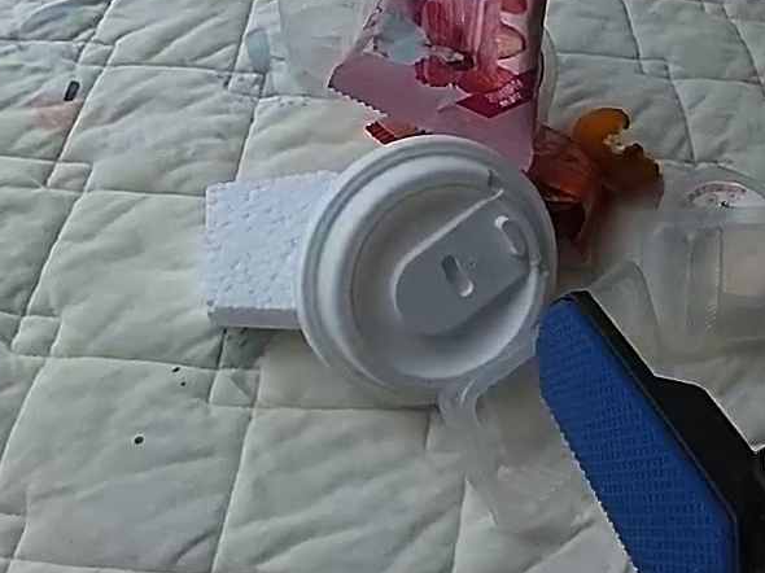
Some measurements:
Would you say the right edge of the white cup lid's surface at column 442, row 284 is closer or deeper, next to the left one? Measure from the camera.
deeper
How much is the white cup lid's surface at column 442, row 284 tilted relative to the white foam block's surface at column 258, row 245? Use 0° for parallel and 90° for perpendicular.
47°
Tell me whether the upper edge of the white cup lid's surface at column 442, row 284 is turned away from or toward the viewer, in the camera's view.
toward
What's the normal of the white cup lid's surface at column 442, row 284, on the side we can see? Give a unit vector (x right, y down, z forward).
(0.25, 0.23, -0.94)
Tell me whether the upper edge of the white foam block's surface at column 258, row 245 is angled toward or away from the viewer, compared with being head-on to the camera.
away
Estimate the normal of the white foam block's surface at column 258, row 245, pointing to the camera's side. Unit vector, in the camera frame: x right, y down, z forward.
(0.10, -0.54, -0.83)
